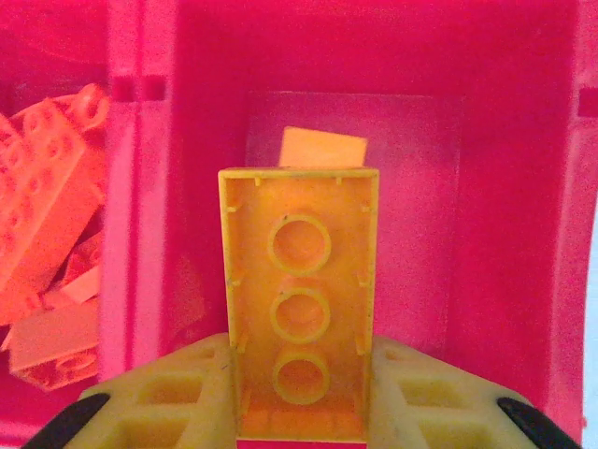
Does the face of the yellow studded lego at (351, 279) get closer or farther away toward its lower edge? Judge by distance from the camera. Farther away.
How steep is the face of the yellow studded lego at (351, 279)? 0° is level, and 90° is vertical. 7°.
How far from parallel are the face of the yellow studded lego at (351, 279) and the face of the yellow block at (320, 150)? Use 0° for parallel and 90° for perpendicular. 8°.
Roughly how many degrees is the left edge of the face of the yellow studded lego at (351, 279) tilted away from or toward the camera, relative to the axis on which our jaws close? 3° away from the camera.
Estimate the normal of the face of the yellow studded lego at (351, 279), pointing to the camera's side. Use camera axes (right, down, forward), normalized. x=-0.06, y=0.16, z=-0.99
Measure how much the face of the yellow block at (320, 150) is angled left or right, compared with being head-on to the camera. 3° left.
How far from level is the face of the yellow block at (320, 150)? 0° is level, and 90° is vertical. 2°.
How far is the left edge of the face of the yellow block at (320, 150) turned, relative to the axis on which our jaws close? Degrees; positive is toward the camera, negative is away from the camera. -6
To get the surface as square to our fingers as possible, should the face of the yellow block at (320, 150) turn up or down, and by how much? Turn it 26° down.
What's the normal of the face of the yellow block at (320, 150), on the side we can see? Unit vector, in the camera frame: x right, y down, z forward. x=-0.11, y=0.02, z=-0.99
